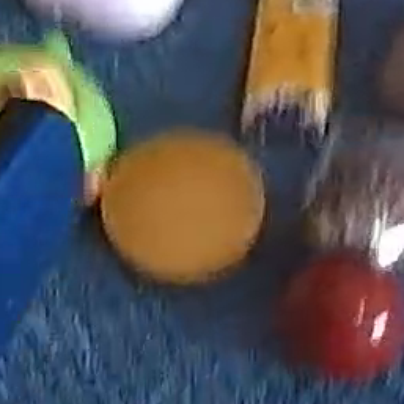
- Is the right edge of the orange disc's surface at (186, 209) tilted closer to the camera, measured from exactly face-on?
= yes
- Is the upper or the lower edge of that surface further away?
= upper
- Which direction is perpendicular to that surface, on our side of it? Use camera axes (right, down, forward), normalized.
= (-0.17, -0.52, -0.83)
